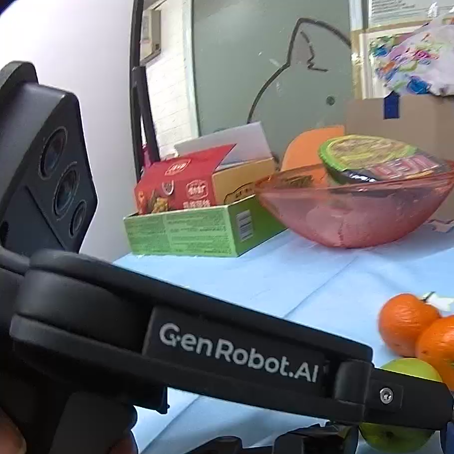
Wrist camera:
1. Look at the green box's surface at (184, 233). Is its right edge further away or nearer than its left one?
Nearer.
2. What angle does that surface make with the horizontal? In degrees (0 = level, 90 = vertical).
90°.
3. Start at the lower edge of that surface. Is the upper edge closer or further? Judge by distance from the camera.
Closer.
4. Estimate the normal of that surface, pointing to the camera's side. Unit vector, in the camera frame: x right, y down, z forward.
(-0.67, 0.30, -0.67)
